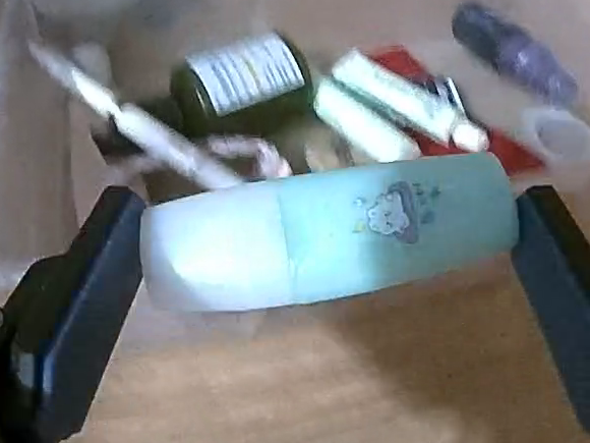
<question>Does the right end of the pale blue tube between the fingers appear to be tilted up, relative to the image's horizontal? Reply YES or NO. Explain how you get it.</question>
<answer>Ends: right (513,196); left (142,265)
Result: YES</answer>
